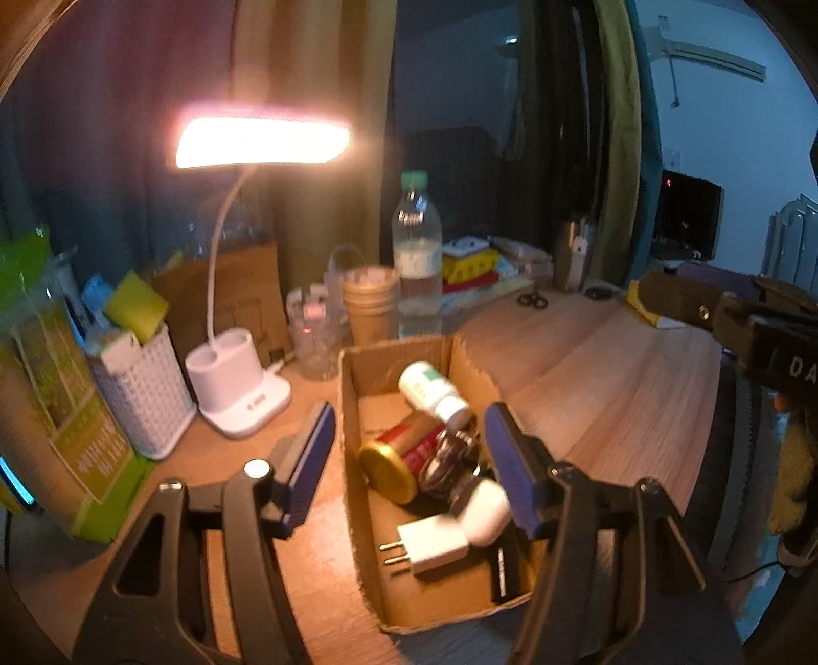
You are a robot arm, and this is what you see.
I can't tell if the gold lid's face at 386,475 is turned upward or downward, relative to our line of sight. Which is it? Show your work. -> Normal (right, down, forward): [-0.63, 0.31, -0.71]
Result: Downward.
